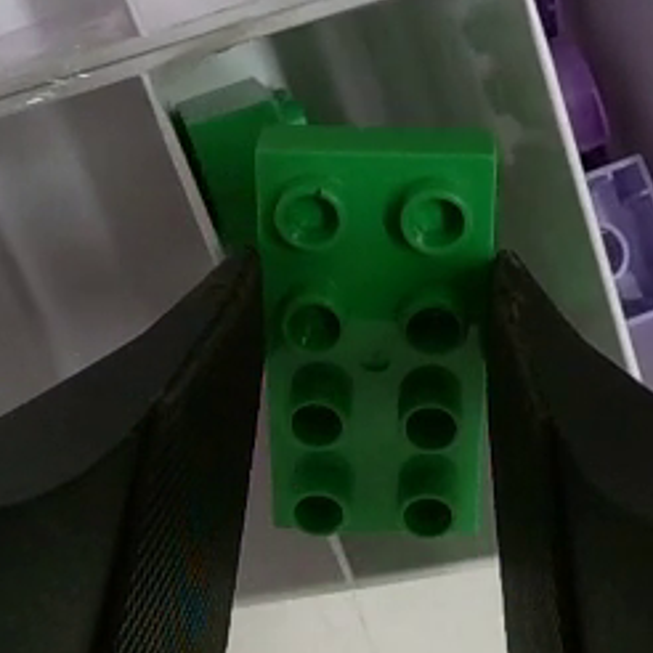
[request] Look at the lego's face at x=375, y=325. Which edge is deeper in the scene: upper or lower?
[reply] lower
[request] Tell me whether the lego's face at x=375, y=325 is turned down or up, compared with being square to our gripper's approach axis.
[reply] up
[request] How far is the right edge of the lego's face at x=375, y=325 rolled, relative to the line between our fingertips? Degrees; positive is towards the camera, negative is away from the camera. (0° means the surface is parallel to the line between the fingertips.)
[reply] 1
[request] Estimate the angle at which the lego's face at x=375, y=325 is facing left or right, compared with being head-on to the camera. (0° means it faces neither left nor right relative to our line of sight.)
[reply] 4 degrees left
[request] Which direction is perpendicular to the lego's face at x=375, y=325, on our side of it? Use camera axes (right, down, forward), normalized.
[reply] [-0.11, 0.48, -0.87]
